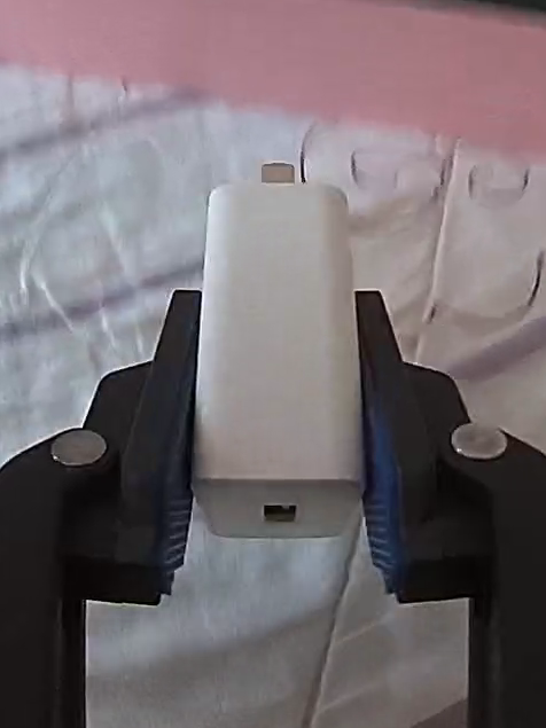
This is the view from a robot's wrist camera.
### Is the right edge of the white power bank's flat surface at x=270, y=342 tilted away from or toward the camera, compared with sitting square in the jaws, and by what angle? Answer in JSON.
{"direction": "toward", "degrees": 1}

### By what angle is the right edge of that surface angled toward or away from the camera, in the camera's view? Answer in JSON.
{"direction": "toward", "degrees": 1}

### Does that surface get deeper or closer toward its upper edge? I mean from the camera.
deeper

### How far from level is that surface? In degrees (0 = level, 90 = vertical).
5 degrees

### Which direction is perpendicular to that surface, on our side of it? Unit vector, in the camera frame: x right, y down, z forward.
(-0.01, -0.41, -0.91)

